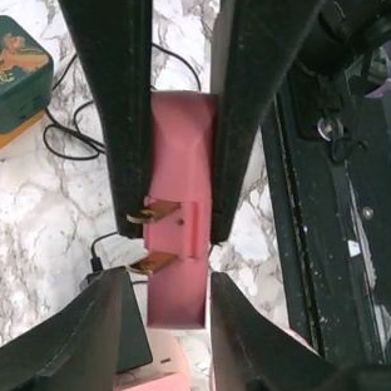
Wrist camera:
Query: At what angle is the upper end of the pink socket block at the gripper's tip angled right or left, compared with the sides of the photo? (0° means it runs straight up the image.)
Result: right by 1 degree
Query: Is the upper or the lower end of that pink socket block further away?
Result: the lower end
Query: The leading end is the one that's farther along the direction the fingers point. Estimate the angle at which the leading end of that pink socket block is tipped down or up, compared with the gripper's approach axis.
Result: up by 56 degrees
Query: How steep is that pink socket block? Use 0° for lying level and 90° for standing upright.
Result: 32 degrees
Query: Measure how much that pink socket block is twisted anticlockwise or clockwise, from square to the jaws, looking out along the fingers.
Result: clockwise by 1 degree
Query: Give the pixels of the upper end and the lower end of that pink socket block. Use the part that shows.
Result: (184, 92) and (181, 327)
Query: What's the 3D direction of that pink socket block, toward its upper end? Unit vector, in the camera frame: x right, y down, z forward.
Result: (0.02, -0.98, -0.22)
